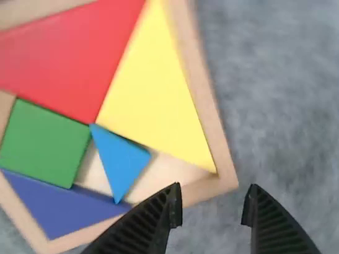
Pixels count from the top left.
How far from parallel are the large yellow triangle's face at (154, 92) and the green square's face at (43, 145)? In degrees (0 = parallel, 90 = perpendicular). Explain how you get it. Normal (right, down, forward): x=0.12, y=0.28, z=-0.95
Other normal: x=0.10, y=0.28, z=-0.95
Result: 1°.
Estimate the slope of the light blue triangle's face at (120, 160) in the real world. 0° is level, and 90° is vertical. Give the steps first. Normal (right, down, forward): x=0.08, y=0.29, z=-0.95
Up: x=0.10, y=0.30, z=-0.95
Result: 1°.
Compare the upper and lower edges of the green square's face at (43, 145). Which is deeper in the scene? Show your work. Normal (right, down, forward): x=0.10, y=0.28, z=-0.95
Result: The lower edge.
